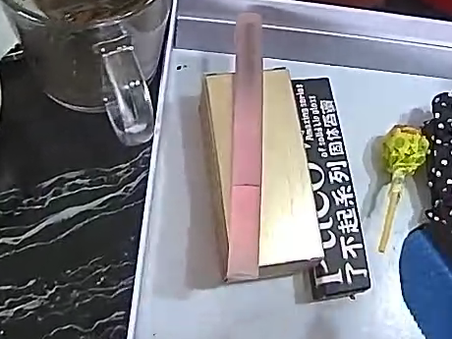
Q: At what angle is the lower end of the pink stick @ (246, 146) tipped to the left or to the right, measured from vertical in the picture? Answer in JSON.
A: {"direction": "left", "degrees": 1}
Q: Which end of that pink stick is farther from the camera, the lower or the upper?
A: upper
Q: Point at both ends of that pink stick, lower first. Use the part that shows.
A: (241, 280) and (248, 12)
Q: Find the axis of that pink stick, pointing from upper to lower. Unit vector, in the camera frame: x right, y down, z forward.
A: x=-0.04, y=0.94, z=-0.33
